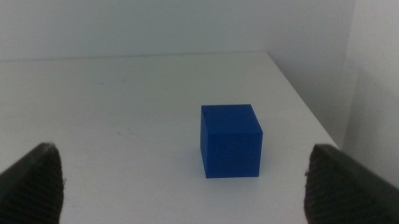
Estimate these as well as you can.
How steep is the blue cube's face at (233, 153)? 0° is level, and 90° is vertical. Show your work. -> Normal (right, down, forward): x=0.09, y=0.52, z=-0.85
Up: x=0.02, y=-0.86, z=-0.50
Result: 89 deg.
